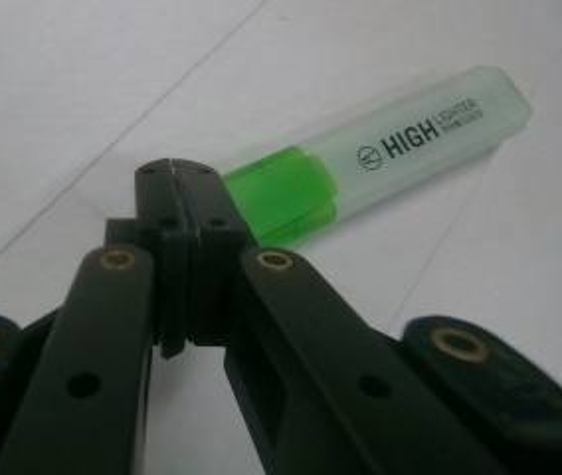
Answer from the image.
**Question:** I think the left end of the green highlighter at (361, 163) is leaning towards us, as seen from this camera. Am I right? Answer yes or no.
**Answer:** yes

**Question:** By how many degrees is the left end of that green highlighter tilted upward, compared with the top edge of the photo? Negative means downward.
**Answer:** -25

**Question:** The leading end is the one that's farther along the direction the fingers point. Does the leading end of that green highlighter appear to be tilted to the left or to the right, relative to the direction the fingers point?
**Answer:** right

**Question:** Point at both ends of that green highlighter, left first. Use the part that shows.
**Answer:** (241, 218) and (521, 90)

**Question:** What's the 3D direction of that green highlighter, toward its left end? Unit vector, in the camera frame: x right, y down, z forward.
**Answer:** [-0.79, 0.39, -0.48]

